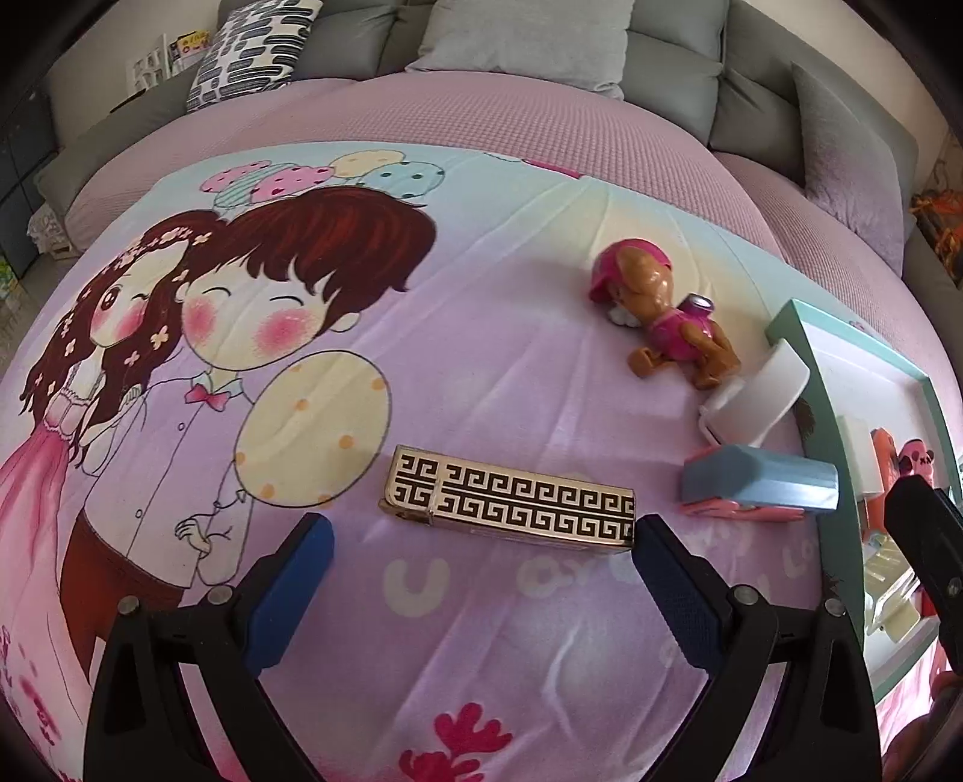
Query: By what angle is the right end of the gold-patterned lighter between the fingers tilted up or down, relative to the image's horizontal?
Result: down by 11°
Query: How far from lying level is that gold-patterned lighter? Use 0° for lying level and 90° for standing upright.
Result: 3°
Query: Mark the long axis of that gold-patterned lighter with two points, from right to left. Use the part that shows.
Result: x=636, y=523 and x=386, y=476
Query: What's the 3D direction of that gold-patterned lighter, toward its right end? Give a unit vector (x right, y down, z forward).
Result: [0.98, 0.19, -0.06]
